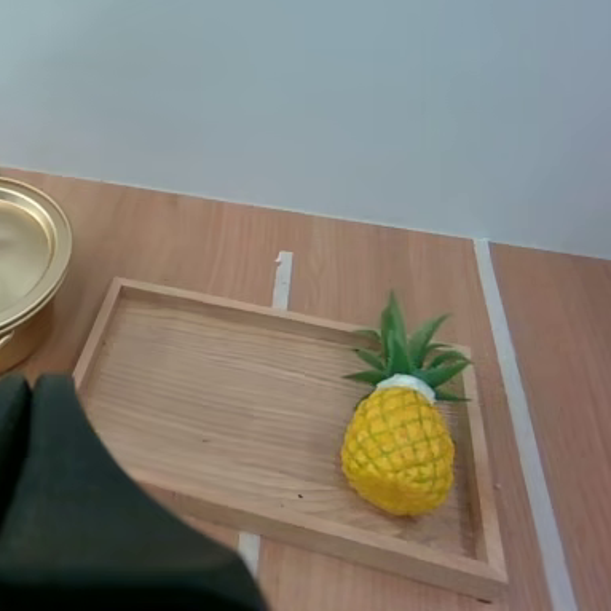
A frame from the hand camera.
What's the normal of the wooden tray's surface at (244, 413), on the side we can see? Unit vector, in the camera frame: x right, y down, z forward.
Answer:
[0.18, -0.67, -0.72]
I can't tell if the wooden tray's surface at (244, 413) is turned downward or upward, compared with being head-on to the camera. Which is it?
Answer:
Up
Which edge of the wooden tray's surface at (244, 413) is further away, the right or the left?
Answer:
Right
